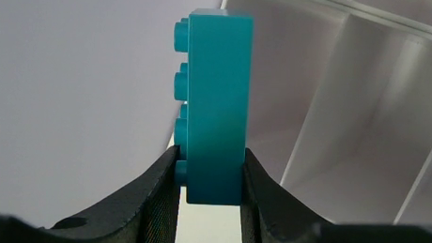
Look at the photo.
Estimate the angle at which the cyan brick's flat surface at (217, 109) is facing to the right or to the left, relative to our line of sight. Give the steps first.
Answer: Normal (right, down, forward): [-0.01, 0.34, -0.94]
Result: 1° to the left
